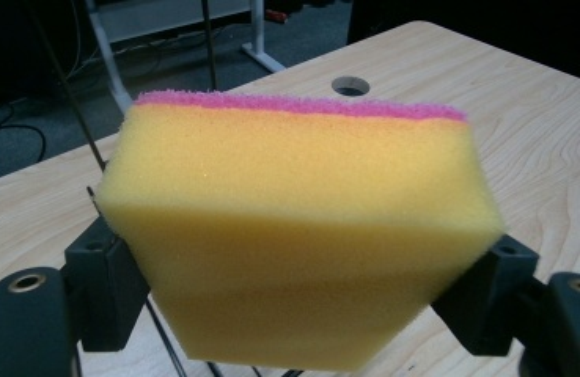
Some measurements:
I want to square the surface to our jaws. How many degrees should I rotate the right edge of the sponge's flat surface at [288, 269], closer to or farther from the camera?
Turn it farther from the camera by 5 degrees.
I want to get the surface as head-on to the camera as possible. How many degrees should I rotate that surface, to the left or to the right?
Turn it to the right by 4 degrees.
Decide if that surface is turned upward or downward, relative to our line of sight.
Downward.
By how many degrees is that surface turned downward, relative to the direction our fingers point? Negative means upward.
33
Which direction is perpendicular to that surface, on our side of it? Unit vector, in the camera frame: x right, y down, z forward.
[-0.01, 0.76, -0.65]
